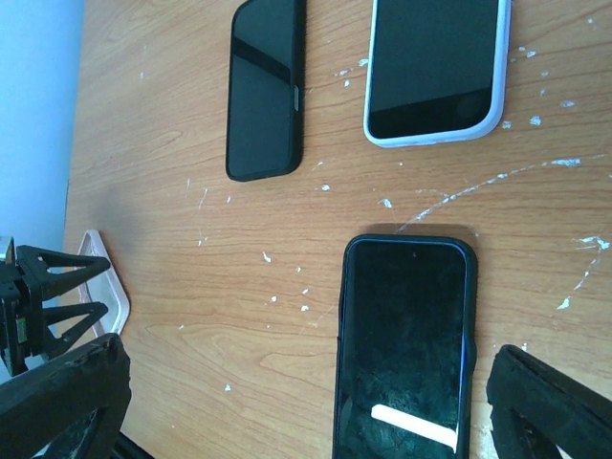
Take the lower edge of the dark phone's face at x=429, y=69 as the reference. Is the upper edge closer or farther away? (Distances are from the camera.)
Farther away.
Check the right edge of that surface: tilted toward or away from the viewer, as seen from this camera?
Toward.
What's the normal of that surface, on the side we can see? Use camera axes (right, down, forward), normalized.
x=-0.65, y=-0.08, z=-0.75
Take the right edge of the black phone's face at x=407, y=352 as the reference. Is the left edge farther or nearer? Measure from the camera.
Farther.
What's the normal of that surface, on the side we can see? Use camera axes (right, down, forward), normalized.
x=-0.65, y=-0.07, z=-0.76
